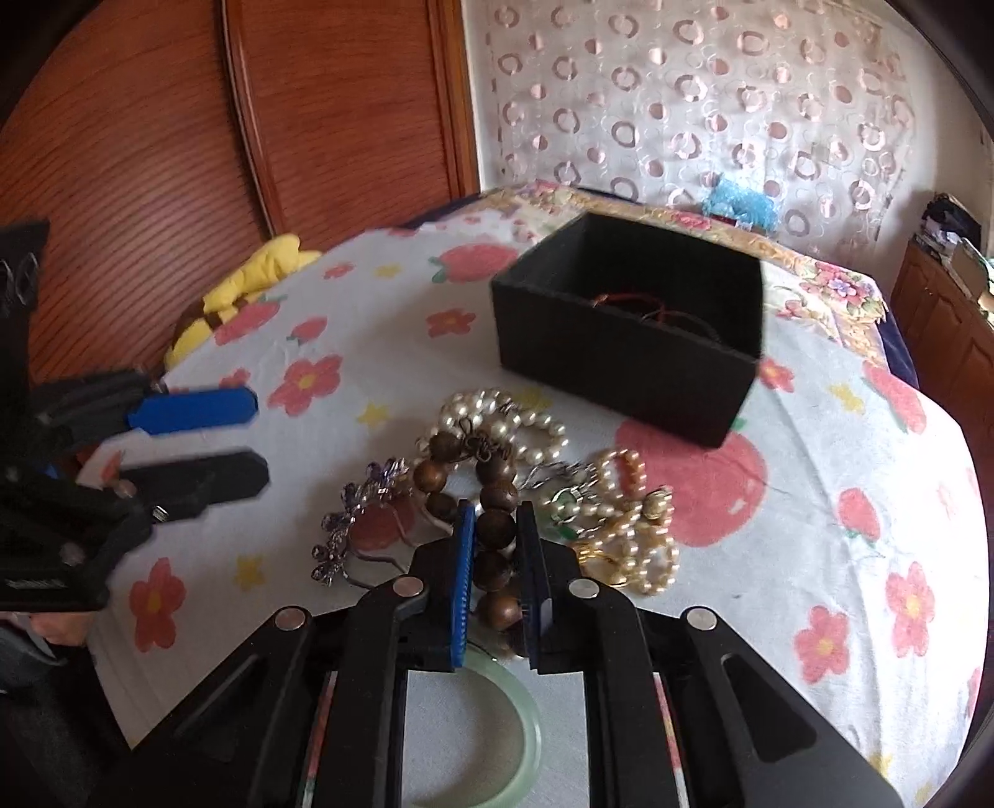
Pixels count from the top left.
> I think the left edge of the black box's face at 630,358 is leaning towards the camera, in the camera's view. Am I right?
no
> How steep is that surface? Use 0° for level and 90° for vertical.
90 degrees
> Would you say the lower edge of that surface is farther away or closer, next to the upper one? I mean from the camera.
farther away
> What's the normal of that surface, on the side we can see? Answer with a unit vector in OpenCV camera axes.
(-0.54, 0.64, -0.55)
